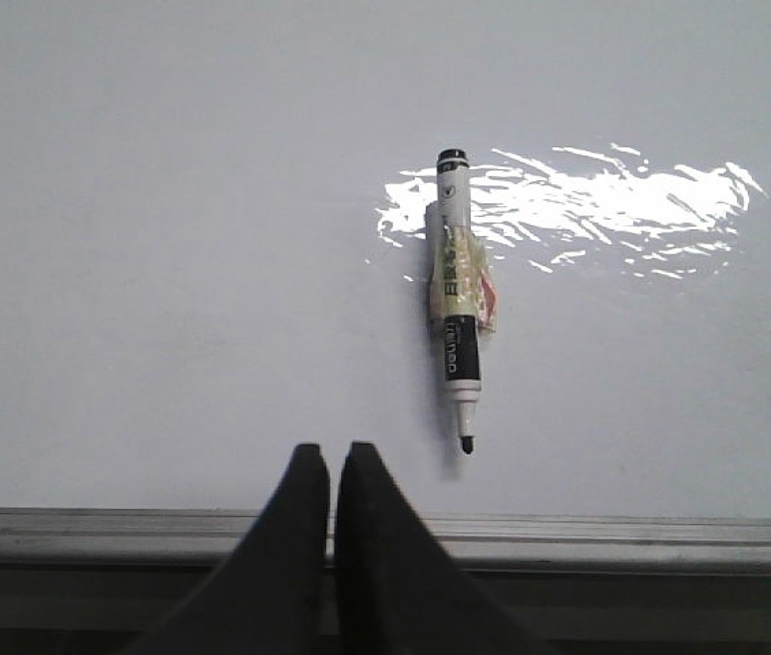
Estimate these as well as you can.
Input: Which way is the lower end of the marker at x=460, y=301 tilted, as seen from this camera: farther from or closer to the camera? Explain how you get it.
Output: Ends: lower x=468, y=453; upper x=451, y=149
Axis, upper to lower (right, down, forward): x=0.02, y=0.97, z=-0.23
Result: closer to the camera
